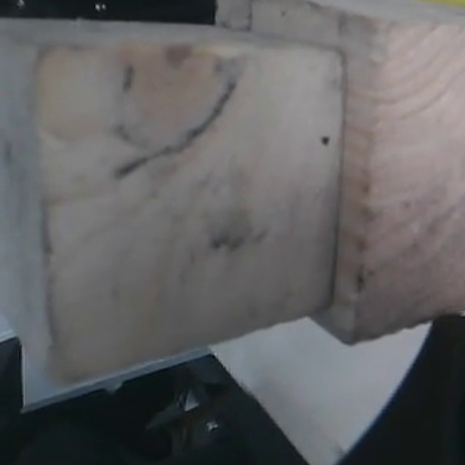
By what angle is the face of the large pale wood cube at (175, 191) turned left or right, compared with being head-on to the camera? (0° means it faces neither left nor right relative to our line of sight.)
24° right
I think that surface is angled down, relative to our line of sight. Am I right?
Yes
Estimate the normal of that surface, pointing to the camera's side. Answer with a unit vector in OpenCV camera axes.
x=0.45, y=0.36, z=-0.82
